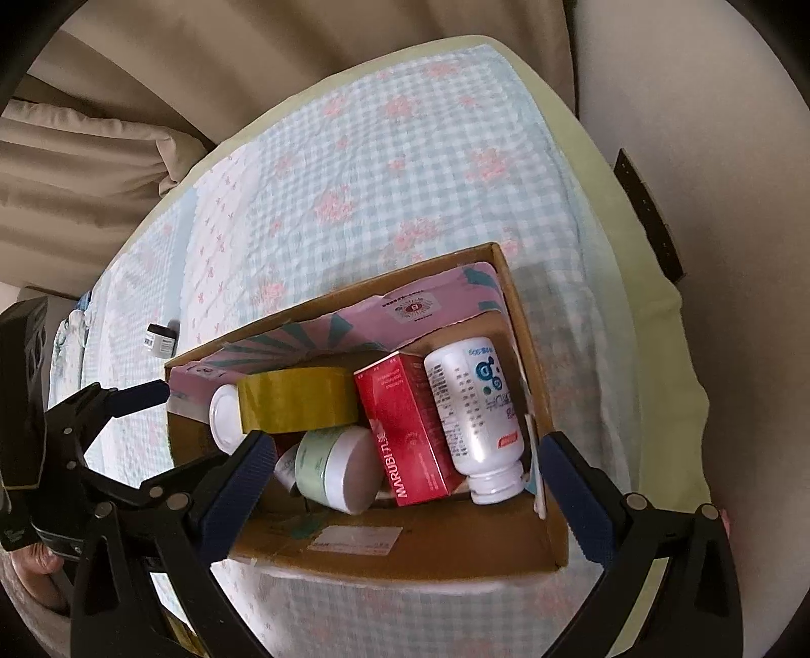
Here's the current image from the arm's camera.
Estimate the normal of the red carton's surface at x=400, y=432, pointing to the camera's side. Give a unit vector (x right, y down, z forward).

(-0.41, -0.19, -0.89)

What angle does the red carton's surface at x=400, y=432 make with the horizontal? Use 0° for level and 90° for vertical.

3°

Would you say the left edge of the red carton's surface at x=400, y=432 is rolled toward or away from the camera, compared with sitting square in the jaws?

Away

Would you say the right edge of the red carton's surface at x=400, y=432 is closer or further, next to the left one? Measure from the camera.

Closer

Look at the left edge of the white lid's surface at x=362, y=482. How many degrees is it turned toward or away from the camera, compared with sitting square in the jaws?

Toward by 56°

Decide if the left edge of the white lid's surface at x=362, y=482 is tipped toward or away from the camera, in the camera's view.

Toward

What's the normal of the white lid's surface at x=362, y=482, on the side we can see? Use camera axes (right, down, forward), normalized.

(0.83, 0.05, -0.55)

